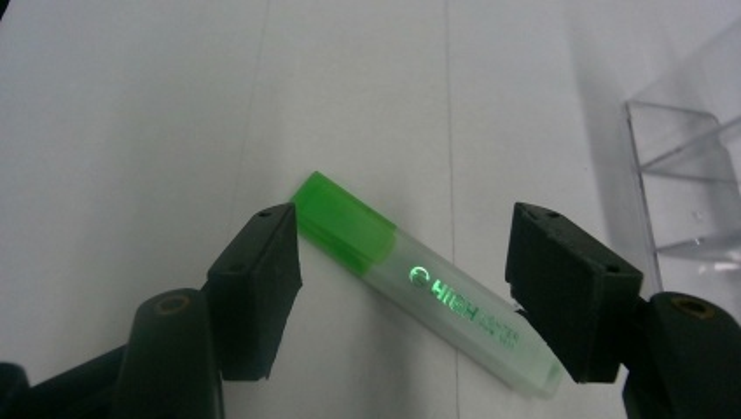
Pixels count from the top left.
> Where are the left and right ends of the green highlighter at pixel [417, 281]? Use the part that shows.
[295, 193] and [560, 384]
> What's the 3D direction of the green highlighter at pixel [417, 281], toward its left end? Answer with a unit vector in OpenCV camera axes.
(-0.81, -0.58, 0.06)
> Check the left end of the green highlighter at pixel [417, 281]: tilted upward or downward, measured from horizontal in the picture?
upward
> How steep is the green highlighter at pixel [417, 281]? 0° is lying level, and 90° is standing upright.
0°
